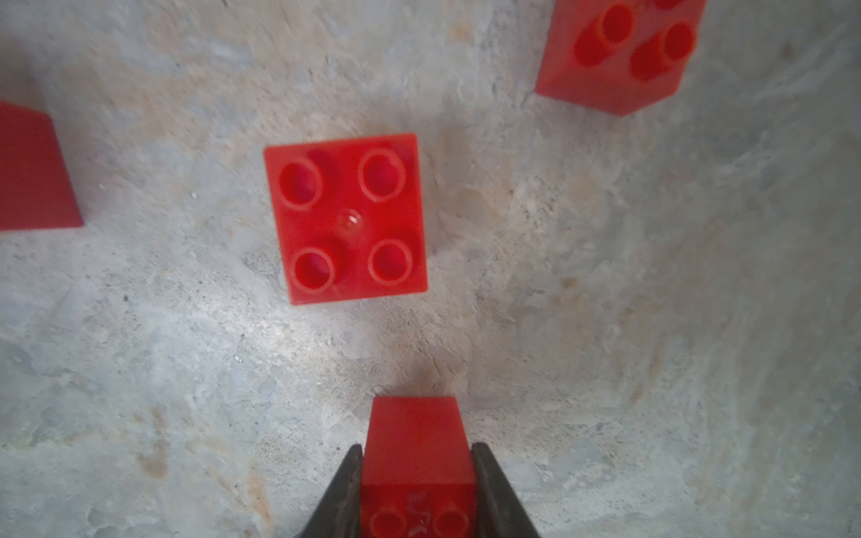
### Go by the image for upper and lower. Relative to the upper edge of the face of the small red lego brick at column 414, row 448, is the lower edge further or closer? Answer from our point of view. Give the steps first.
Normal (right, down, forward): [0.03, -0.99, -0.11]
Result: closer

